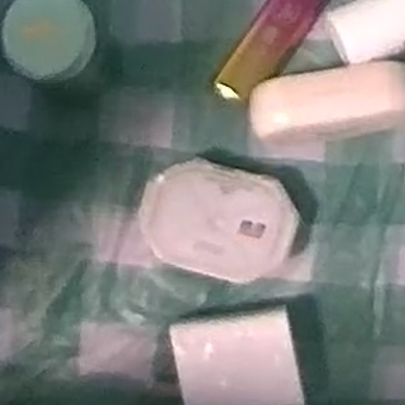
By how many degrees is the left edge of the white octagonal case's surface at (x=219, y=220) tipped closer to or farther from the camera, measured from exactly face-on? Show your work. Normal (right, down, forward): [-0.09, 0.02, -1.00]
Result: Farther by 4°.
